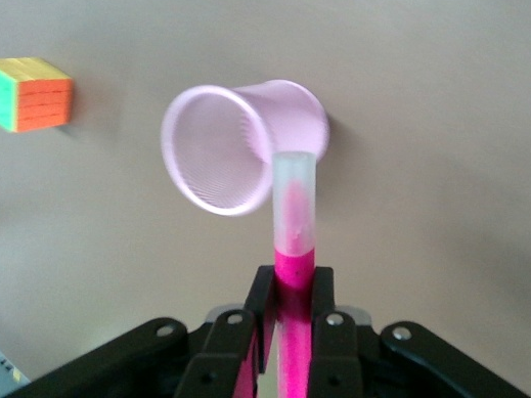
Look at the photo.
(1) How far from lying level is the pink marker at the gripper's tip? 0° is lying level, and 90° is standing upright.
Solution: 2°
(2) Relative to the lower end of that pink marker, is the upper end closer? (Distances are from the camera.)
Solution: yes
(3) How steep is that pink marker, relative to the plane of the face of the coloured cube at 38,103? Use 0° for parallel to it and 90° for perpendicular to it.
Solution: 22°
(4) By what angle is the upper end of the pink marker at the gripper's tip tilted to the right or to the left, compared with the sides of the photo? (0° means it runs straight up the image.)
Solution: 0°
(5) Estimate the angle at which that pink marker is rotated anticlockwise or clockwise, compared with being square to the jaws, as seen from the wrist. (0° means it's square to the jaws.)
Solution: clockwise by 2°
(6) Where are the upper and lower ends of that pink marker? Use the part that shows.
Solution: 293,152 and 295,397
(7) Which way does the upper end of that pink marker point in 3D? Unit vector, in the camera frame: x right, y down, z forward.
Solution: (-0.03, -0.94, -0.34)
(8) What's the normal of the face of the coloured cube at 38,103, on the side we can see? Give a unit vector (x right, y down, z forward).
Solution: (0.81, 0.49, -0.33)
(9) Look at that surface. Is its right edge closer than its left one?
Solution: no
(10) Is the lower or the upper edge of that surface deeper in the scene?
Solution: lower
